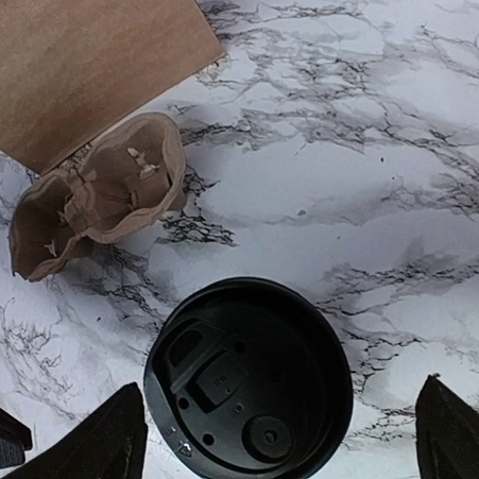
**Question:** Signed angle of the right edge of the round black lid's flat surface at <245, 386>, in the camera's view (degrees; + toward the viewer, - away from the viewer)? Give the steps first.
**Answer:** Normal (right, down, forward): x=-0.33, y=-0.23, z=-0.91
Result: 19

